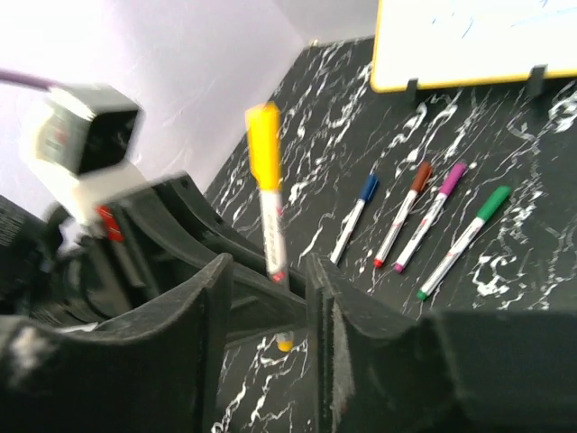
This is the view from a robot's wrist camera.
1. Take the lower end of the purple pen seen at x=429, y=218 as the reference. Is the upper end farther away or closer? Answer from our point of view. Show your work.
Ends: upper x=462, y=162; lower x=396, y=271
Axis, lower to upper (right, down, forward): [0.55, -0.82, 0.12]
Result: Farther away.
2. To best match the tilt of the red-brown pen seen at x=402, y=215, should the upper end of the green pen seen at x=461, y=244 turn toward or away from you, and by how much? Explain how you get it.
Ends: upper x=507, y=186; lower x=419, y=298
Axis, lower to upper (right, down, forward): [0.62, -0.78, 0.00]
Other ends: upper x=429, y=162; lower x=375, y=266
Other axis, lower to upper: [0.50, -0.85, 0.19]
Result: Turn it away from me by 7 degrees.
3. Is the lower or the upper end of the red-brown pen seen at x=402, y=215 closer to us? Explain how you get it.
Ends: upper x=429, y=162; lower x=375, y=266
Axis, lower to upper (right, down, forward): [0.50, -0.85, 0.19]
Result: The lower end.
